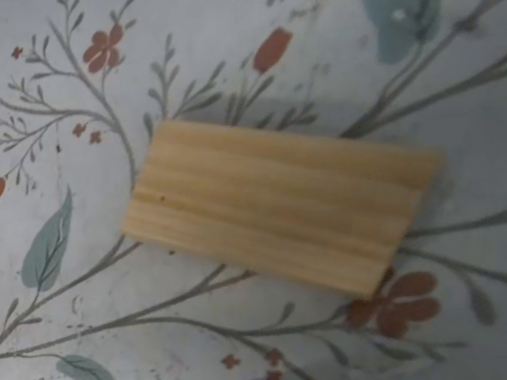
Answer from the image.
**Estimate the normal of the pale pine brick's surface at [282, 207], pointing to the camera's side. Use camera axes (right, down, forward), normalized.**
x=-0.15, y=-0.25, z=-0.96

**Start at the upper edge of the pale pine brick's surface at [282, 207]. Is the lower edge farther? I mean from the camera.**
no

